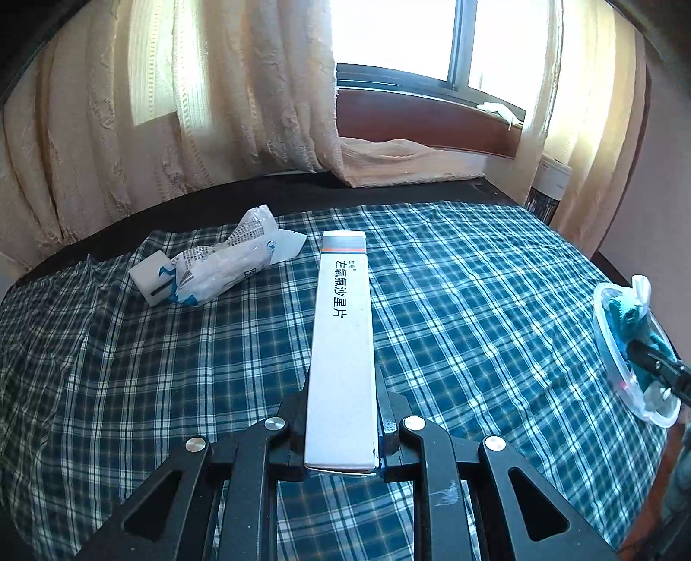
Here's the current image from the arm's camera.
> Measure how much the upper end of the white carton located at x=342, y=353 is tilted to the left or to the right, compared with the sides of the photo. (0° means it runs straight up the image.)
0 degrees
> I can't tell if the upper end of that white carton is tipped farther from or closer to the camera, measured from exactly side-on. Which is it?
Farther
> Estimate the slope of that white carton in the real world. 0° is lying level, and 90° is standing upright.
4 degrees
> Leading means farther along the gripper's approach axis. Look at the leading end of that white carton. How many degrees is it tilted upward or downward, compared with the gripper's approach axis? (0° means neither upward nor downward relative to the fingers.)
Up by 36 degrees
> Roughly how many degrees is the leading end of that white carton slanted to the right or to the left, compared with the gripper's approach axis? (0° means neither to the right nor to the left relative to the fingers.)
0 degrees
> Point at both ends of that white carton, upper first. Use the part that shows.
x=343, y=231 and x=342, y=474
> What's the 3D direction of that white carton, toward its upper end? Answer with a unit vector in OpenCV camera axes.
(0.00, -0.73, 0.69)
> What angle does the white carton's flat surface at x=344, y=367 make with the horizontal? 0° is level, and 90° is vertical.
5 degrees
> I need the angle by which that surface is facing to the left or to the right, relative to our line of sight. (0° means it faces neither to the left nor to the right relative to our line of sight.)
0 degrees
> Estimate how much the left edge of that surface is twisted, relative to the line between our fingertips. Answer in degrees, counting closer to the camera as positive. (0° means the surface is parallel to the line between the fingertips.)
-1
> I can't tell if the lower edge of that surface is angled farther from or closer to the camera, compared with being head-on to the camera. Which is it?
Closer
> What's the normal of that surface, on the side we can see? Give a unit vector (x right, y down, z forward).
(0.00, -0.68, -0.73)
